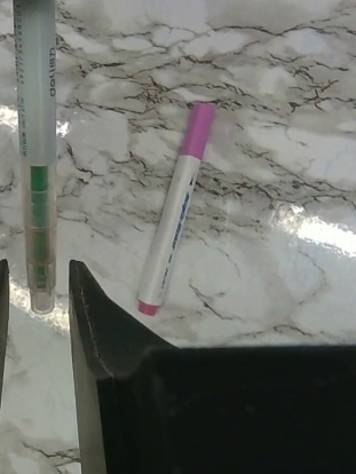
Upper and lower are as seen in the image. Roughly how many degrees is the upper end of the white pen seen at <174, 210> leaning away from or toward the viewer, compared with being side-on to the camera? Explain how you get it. Ends: upper <205, 104>; lower <144, 314>
Axis, lower to upper (right, down, forward): [0.28, -0.96, -0.07]
Result: 1° toward
